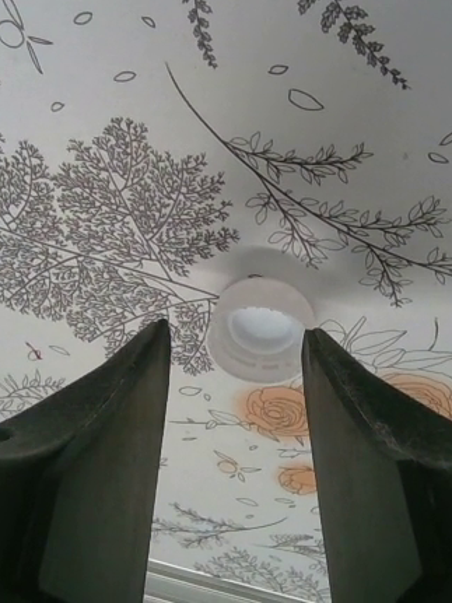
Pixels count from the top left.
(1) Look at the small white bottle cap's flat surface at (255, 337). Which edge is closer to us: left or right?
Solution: Right
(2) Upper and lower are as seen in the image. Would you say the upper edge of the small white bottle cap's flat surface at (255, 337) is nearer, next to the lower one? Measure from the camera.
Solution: Yes
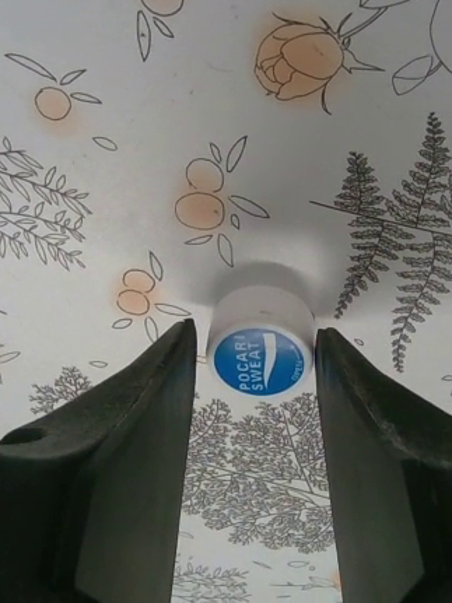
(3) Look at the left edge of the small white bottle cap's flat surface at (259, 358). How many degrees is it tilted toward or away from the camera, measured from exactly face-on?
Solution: 2 degrees away
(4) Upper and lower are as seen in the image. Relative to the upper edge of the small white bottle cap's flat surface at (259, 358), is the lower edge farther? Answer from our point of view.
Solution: Yes
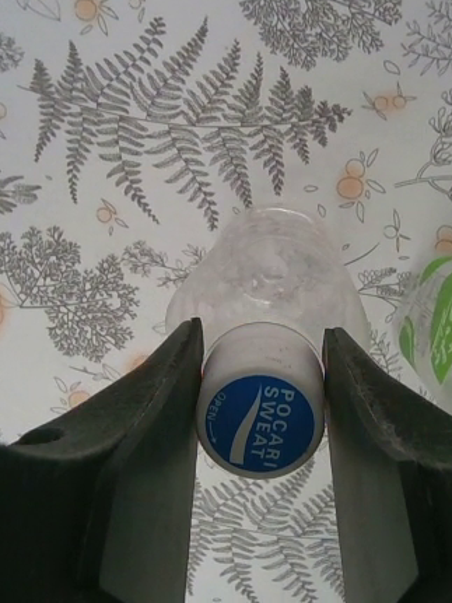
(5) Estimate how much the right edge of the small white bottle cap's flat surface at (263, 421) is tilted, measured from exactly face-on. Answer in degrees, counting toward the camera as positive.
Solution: 1
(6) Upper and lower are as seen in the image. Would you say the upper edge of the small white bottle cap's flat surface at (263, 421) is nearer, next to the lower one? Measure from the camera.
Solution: Yes
